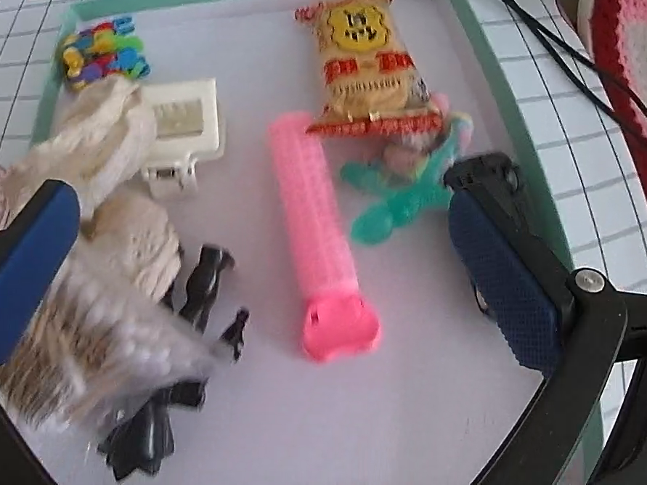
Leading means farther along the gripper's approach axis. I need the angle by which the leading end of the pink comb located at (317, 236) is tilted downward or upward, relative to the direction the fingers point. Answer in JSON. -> {"direction": "up", "degrees": 32}
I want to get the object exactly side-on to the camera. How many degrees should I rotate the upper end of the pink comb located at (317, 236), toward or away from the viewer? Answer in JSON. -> {"turn": "toward", "degrees": 20}
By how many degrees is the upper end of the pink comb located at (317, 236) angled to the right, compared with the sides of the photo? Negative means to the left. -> -15
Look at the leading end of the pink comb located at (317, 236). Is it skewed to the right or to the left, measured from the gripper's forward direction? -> Left
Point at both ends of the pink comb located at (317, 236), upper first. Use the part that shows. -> (285, 114) and (348, 356)
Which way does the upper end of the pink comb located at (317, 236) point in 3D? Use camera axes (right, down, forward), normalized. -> [-0.25, -0.92, 0.29]
